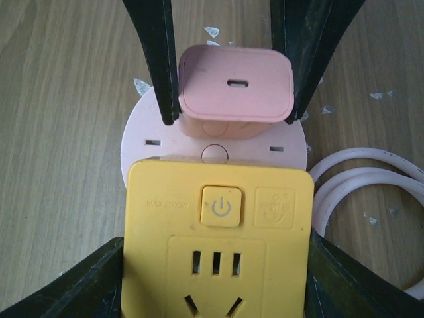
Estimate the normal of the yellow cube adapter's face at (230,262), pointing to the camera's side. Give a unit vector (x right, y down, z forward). x=0.01, y=-0.05, z=-1.00
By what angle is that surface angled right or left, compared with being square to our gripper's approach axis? 2° right
